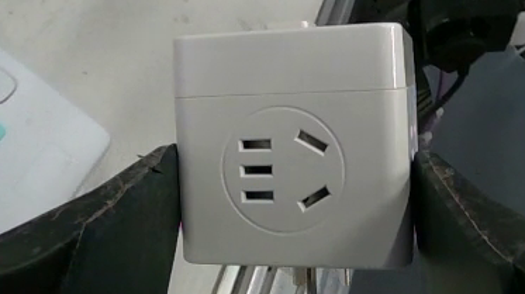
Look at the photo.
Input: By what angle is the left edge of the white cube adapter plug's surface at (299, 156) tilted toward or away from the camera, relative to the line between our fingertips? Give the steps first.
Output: Normal (right, down, forward): (-0.31, 0.11, -0.94)
Line between the fingertips: (0.99, 0.01, -0.11)
Result: away by 12°
